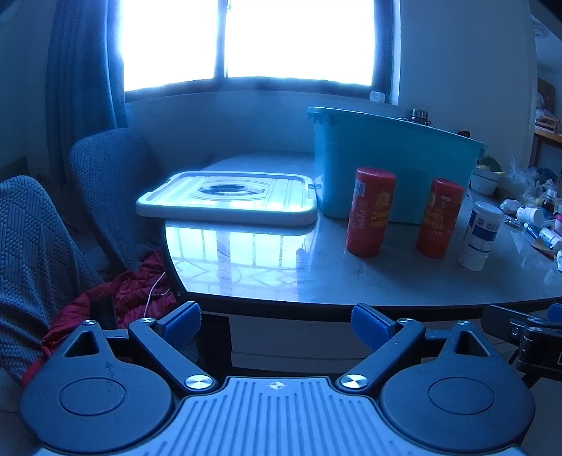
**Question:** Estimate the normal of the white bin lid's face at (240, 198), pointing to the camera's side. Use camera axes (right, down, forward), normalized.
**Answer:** (0.04, -0.90, -0.42)

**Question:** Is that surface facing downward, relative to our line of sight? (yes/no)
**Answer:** no

